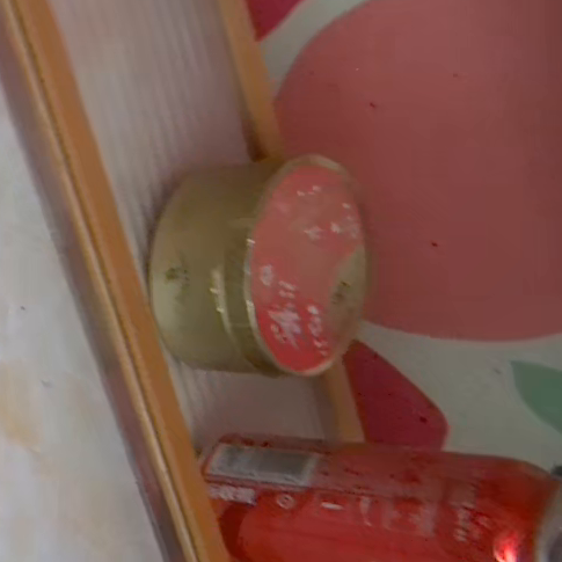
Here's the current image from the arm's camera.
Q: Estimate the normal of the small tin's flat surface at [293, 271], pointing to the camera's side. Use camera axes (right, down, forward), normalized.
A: x=0.90, y=0.00, z=-0.43
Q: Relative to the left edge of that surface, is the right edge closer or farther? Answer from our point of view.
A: farther
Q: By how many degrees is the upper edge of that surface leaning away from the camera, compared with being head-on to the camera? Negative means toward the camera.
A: 1
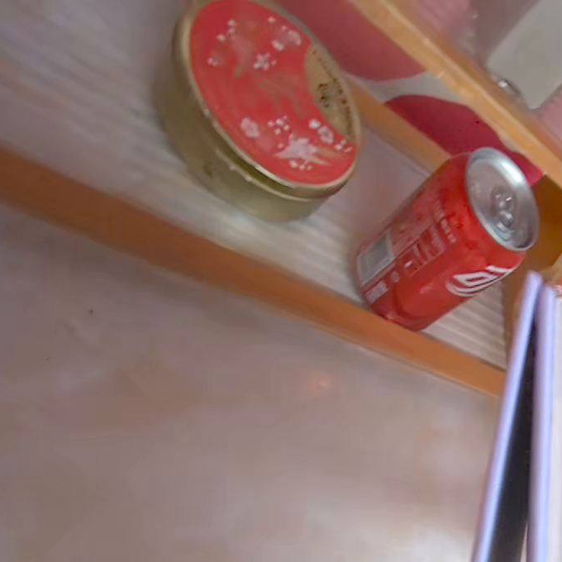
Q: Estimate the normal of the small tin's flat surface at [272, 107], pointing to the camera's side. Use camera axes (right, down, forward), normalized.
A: x=0.40, y=-0.37, z=-0.84
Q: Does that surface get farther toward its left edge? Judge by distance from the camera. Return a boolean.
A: false
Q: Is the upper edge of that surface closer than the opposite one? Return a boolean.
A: false
